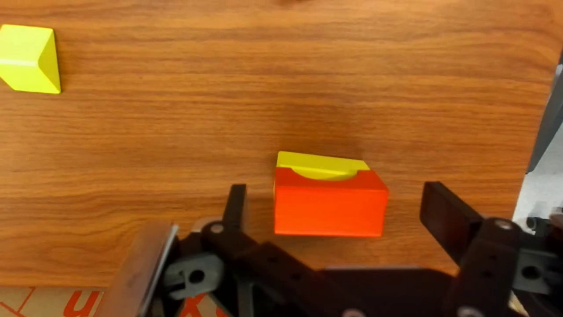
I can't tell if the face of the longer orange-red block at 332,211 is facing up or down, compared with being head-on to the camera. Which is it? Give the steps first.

Normal (right, down, forward): (0.04, 0.25, -0.97)
Result: Down

